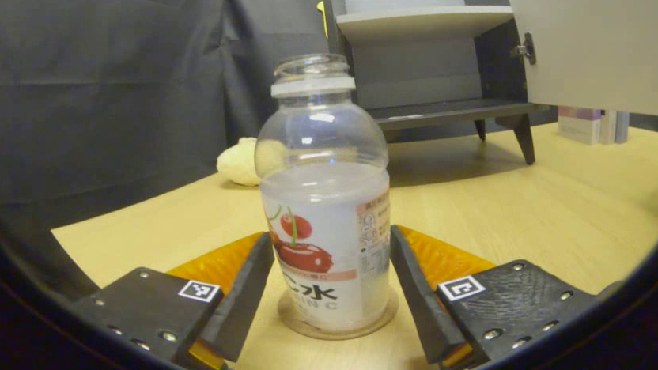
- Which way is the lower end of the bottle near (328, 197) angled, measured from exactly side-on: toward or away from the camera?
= away from the camera
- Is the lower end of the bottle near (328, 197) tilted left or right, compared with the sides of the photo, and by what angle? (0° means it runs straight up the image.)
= right by 9°
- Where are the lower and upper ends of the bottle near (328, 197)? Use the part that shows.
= (351, 334) and (306, 55)
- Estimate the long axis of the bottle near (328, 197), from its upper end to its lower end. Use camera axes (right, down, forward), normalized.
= [0.13, 0.95, 0.29]
